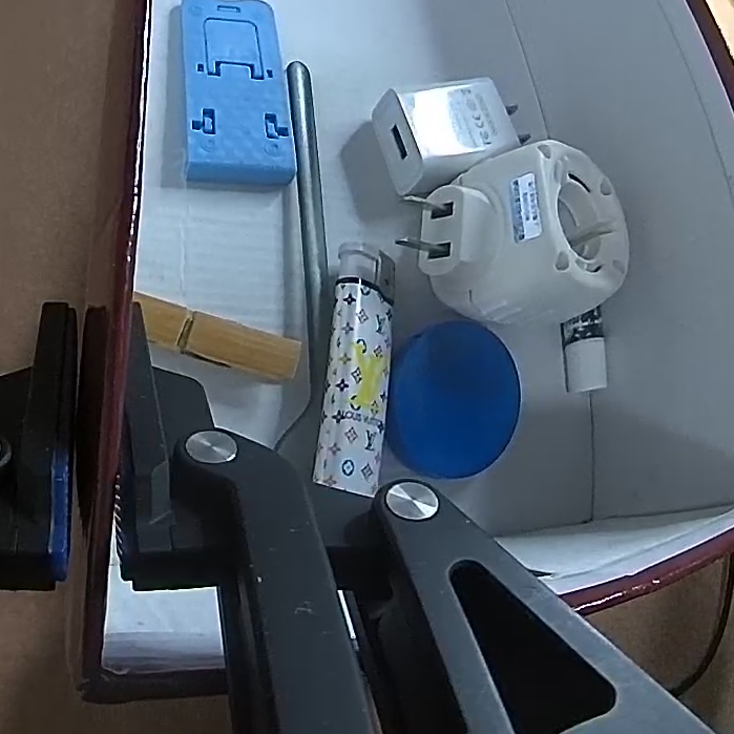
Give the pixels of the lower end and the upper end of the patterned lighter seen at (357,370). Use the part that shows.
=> (345,494) and (363,246)
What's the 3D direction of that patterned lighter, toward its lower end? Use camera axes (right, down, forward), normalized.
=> (-0.04, 0.96, -0.27)
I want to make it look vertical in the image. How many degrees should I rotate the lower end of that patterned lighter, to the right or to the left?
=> turn it to the right by 4 deg
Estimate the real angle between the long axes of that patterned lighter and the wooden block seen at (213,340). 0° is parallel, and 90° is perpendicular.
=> 82 deg
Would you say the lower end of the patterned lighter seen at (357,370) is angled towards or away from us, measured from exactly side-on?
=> towards us
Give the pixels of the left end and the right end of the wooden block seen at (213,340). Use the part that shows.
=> (129,309) and (297,368)
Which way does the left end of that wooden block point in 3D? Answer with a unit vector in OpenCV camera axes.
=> (-0.85, -0.29, -0.43)
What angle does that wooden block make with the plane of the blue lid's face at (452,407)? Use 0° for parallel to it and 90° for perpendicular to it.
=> 4 deg
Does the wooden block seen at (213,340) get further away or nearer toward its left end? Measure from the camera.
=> nearer
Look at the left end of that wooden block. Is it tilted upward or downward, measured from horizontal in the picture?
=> upward
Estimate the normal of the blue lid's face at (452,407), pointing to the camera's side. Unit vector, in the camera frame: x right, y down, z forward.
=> (0.41, -0.14, -0.90)
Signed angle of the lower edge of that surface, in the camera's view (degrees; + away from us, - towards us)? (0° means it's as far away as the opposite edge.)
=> -6
